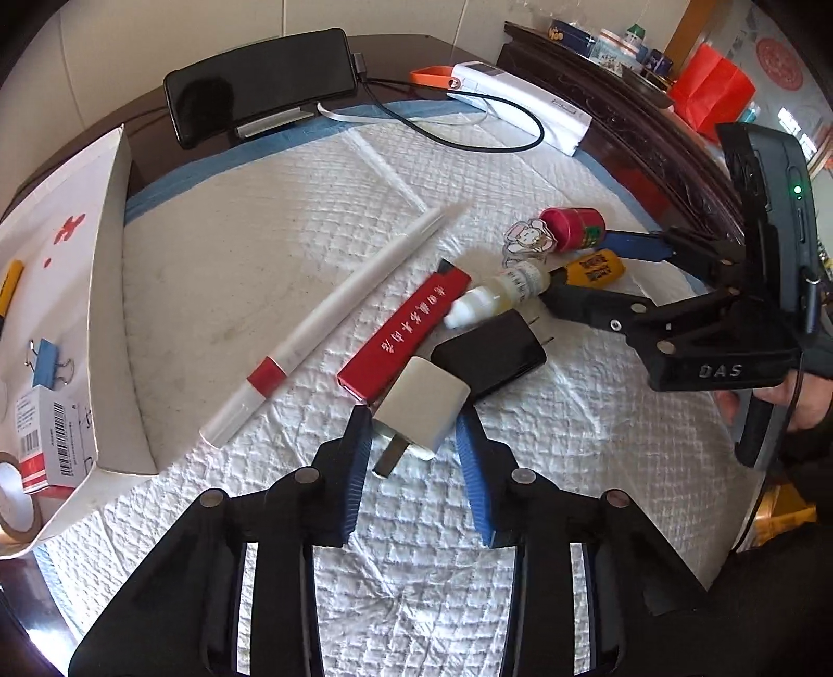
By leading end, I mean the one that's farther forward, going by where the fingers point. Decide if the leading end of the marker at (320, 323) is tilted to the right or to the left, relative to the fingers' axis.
To the right.
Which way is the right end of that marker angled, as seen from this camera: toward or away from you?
Away from me.
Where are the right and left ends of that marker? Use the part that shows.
(442, 210) and (208, 444)
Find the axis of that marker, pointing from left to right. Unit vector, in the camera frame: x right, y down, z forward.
(0.57, -0.69, 0.45)
